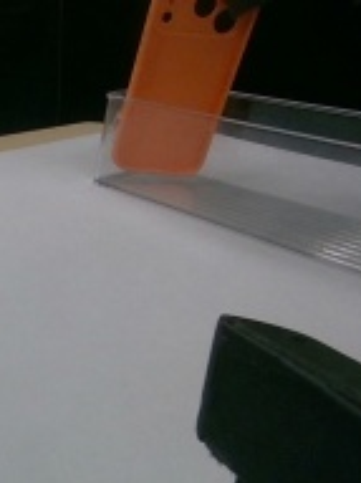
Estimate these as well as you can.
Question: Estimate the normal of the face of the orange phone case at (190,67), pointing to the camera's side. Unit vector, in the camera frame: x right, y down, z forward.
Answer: (0.02, 0.32, -0.95)

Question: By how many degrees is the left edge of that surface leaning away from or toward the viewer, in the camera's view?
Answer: 2° toward

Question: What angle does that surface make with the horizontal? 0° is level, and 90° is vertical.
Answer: 85°

